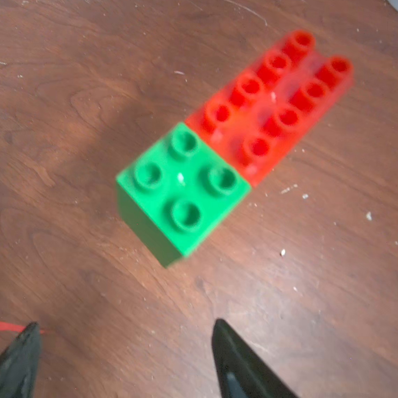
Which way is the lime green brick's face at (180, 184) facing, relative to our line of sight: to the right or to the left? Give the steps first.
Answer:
Normal (right, down, forward): x=0.25, y=-0.29, z=-0.92
Result: Right
